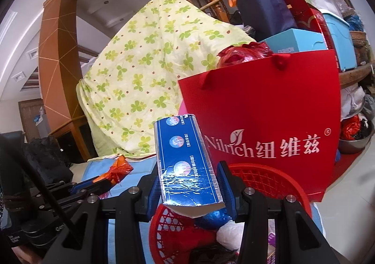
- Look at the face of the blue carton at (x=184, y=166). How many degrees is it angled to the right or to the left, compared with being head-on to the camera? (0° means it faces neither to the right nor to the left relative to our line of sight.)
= Left by 5 deg
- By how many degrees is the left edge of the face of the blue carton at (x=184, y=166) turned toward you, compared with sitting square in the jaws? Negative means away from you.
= -4
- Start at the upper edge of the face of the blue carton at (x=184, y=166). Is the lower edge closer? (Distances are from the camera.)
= Yes
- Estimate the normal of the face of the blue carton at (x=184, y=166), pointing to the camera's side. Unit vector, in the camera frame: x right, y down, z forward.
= x=-0.07, y=-0.63, z=-0.77
